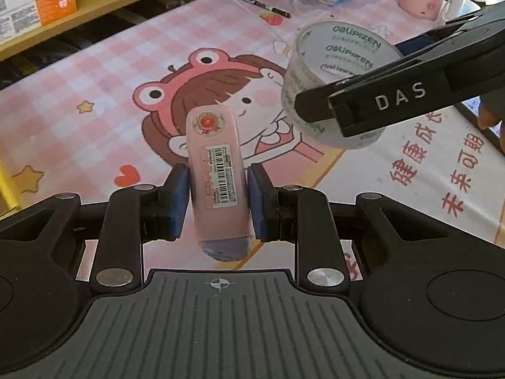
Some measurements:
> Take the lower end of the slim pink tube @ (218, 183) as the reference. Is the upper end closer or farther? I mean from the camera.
farther
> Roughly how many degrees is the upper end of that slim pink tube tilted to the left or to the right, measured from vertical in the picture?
left by 10°
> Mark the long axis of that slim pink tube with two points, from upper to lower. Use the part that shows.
(206, 105) and (232, 262)
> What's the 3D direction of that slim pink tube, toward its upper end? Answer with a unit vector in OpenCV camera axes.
(-0.19, -0.94, 0.28)
